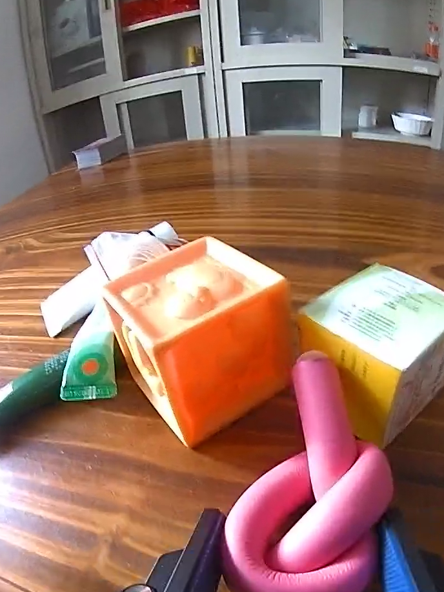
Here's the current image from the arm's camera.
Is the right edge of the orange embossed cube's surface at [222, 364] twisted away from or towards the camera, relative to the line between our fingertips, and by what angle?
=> away by 38°
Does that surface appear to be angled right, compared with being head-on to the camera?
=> yep
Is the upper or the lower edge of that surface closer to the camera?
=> upper
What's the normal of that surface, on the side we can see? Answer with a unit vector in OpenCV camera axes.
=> x=0.49, y=0.38, z=-0.79
